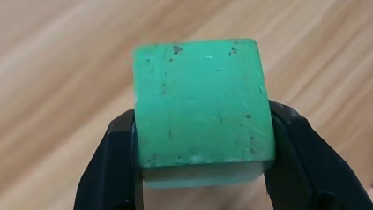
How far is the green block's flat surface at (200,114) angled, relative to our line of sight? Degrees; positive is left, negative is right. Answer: -4
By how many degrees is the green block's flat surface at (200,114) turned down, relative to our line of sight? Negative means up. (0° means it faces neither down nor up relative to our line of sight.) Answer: -21
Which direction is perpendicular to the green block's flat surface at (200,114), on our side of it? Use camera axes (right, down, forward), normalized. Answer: x=0.02, y=-0.38, z=-0.92
